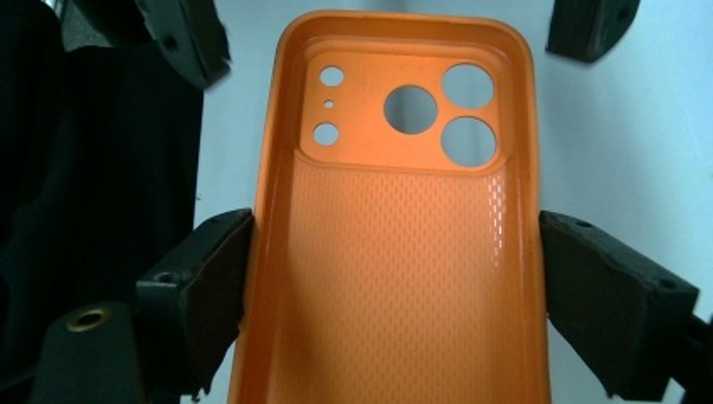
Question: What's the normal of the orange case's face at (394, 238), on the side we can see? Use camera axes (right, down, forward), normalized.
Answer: x=-0.03, y=-0.21, z=-0.98

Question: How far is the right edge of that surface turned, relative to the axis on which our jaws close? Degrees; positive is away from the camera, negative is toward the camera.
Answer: -2

